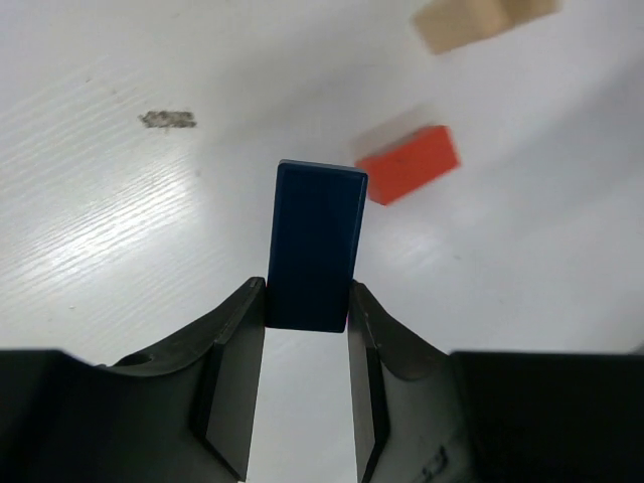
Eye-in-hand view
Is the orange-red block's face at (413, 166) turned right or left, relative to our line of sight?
Right.
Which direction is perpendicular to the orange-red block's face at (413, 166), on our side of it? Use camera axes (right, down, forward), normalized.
(0.22, 0.22, -0.95)
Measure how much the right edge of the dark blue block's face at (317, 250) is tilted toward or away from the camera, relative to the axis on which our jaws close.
3° away from the camera.
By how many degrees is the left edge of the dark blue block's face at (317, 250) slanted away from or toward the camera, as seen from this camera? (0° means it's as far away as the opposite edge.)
2° toward the camera.
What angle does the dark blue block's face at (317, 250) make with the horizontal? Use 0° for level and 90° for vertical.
11°.
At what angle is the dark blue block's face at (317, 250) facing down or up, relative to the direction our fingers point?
34° up.
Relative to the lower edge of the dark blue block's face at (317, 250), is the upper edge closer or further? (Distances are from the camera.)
Closer.
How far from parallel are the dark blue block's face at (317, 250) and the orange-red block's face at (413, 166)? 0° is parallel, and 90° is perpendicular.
11°.
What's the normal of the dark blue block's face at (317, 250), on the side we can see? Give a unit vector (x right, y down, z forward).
(0.05, 0.28, -0.96)
